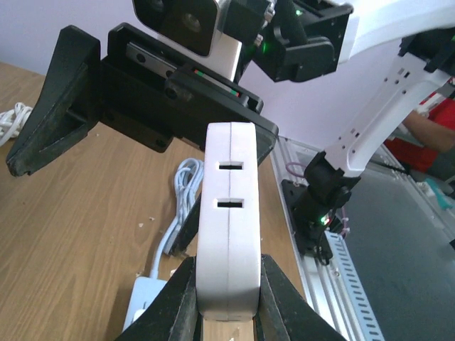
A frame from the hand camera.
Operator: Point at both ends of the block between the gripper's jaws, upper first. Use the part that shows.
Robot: (234, 121) and (224, 320)
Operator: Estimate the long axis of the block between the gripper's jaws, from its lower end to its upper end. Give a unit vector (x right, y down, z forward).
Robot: (0.05, -0.88, 0.48)
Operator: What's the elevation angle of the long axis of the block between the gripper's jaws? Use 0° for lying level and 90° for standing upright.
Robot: 22 deg.
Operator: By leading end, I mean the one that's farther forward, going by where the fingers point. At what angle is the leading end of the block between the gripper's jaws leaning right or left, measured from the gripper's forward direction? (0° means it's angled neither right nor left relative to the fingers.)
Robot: 5 deg right.
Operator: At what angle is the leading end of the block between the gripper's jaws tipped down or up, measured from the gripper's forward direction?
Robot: 37 deg up.
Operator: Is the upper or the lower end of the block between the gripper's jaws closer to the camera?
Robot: The lower end.
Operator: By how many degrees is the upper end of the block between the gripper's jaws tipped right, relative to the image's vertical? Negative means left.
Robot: 3
